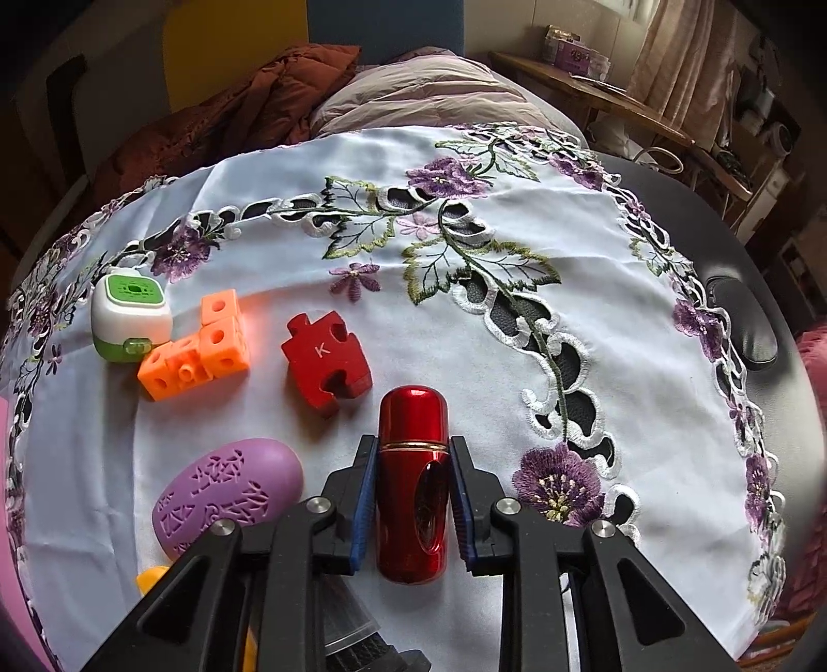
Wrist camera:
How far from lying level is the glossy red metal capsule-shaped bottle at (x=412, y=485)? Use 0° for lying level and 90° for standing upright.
3 deg
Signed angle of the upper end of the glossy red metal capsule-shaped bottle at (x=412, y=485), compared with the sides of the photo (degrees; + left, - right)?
-1
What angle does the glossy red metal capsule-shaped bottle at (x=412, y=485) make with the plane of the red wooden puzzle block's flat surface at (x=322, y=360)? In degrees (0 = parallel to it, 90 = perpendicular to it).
4 deg
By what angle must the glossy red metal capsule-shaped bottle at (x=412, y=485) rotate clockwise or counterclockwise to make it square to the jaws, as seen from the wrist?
turn it 1 deg counterclockwise
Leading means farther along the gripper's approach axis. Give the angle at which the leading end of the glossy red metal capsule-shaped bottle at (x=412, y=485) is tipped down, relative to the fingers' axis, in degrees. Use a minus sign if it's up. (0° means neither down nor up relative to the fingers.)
-52
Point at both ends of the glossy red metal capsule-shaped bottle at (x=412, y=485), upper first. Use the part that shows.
(x=413, y=385) and (x=410, y=583)
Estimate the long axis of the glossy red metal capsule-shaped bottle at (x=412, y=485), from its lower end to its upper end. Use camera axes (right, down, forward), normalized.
x=0.01, y=-0.89, z=0.46
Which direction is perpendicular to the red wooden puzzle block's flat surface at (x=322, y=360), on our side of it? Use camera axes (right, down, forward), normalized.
x=0.03, y=-0.52, z=-0.85
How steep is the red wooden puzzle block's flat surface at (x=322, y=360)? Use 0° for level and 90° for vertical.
1 deg
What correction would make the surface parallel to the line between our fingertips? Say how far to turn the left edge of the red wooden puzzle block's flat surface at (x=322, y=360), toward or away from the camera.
turn it 1 deg away from the camera
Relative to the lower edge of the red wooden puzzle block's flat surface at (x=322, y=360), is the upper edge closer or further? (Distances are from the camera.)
further
